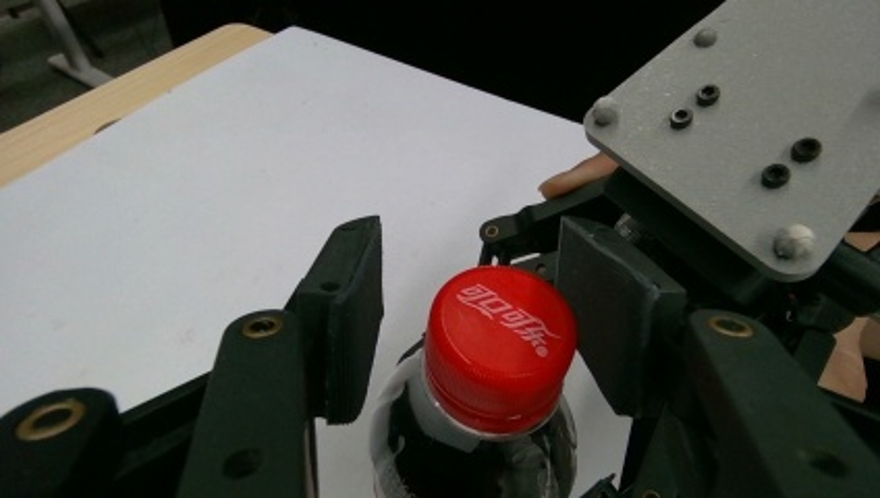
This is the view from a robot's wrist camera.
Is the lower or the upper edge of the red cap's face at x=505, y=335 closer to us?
the lower edge

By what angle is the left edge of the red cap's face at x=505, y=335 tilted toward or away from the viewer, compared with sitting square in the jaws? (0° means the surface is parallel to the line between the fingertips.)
toward the viewer by 4 degrees

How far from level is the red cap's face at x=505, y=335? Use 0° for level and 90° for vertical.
7 degrees

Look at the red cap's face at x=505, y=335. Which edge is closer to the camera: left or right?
the left edge

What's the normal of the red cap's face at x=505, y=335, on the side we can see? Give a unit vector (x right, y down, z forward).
(0.08, -0.71, -0.70)

